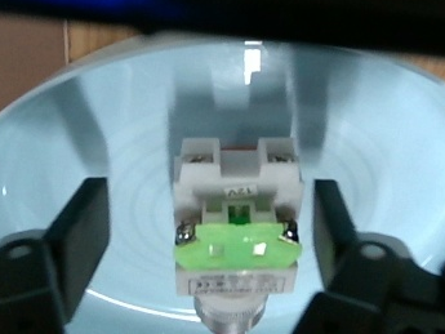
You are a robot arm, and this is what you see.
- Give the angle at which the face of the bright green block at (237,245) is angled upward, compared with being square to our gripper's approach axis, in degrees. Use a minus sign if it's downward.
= -23
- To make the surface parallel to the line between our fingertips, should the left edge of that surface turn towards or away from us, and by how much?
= turn it away from us by 3°
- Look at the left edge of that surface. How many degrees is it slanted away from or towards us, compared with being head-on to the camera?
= towards by 5°
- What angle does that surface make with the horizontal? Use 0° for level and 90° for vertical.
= 7°
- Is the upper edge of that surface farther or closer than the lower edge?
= closer
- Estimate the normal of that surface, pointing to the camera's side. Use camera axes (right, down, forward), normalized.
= x=0.03, y=0.68, z=-0.73
